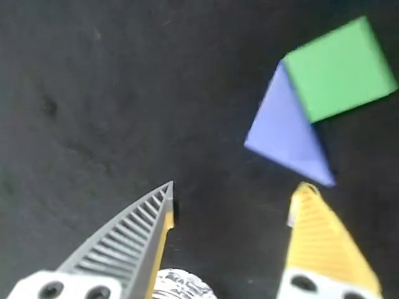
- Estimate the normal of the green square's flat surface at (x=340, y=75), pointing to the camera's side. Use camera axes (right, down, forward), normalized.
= (-0.33, 0.21, -0.92)
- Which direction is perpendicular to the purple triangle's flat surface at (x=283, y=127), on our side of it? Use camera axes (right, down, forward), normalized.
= (-0.35, 0.25, -0.90)
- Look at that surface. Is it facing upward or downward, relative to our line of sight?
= Down
